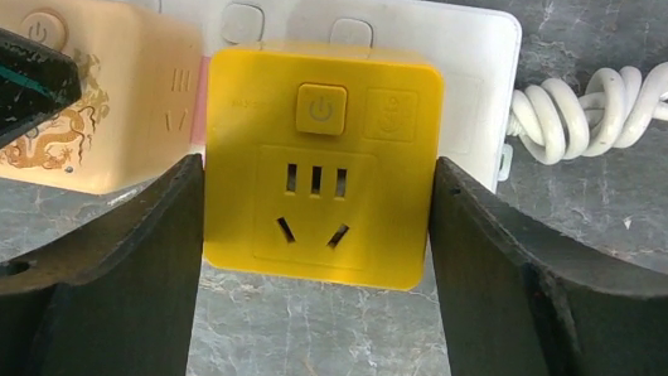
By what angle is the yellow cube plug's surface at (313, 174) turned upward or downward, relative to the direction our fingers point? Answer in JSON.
{"direction": "up", "degrees": 43}
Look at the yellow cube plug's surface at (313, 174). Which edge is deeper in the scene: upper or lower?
Lower.
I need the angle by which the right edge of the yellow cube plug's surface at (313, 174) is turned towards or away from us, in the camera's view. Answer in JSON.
{"direction": "towards", "degrees": 6}
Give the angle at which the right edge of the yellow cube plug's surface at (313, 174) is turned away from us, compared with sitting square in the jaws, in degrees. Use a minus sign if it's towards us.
-5
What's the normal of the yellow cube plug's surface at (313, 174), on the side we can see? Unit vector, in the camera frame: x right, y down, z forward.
[-0.07, 0.28, -0.96]
